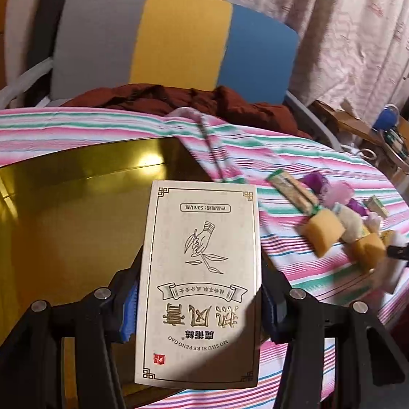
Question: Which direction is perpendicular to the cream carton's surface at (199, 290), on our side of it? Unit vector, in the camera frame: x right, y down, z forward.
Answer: x=0.05, y=-0.47, z=-0.88

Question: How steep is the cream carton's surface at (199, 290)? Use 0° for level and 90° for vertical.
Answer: 18°

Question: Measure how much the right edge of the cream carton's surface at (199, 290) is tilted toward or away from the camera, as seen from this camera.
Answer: 2° away

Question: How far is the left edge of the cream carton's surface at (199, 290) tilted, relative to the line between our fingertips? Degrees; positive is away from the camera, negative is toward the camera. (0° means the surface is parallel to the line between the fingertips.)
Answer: -1

